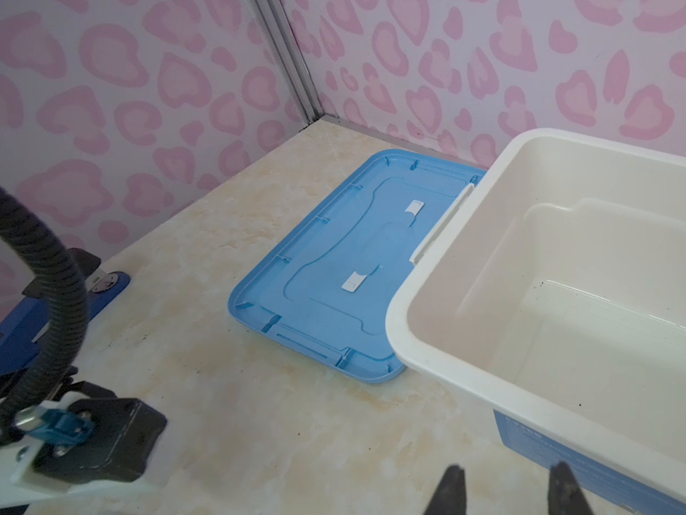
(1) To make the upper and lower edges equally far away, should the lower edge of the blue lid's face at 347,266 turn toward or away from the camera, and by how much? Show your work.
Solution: Normal (right, down, forward): (-0.34, -0.66, -0.67)
Result: Turn it 43° away from the camera.
